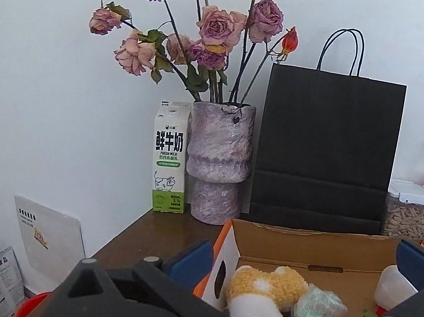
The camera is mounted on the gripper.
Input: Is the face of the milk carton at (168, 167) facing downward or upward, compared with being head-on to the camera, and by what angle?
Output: Downward by 13°
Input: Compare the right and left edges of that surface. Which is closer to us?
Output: The right edge
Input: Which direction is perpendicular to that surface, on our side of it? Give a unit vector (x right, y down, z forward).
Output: [-0.08, 0.20, -0.98]
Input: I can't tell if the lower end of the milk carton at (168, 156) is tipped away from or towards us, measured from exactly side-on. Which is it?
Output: Away from us
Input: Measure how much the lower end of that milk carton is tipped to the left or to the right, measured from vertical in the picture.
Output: To the left by 3°
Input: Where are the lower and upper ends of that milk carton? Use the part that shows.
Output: (168, 212) and (173, 101)
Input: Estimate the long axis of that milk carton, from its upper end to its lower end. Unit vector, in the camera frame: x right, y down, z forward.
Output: [-0.07, 0.98, 0.19]
